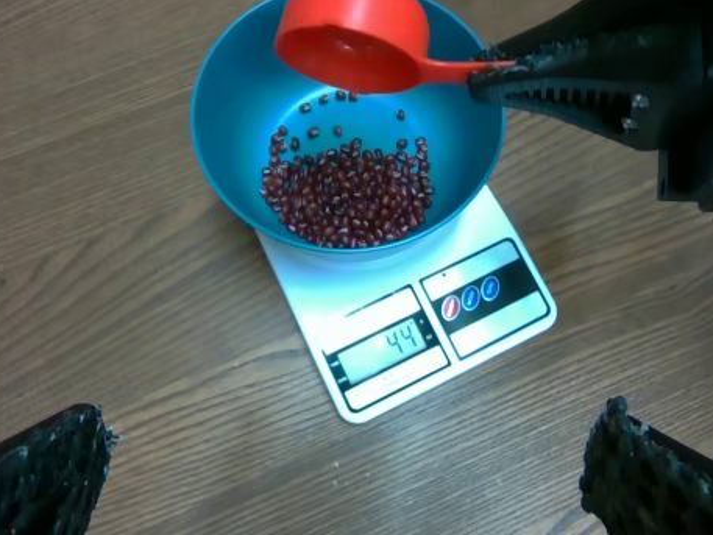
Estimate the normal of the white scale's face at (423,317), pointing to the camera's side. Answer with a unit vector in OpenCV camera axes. [0.04, -0.19, -0.98]
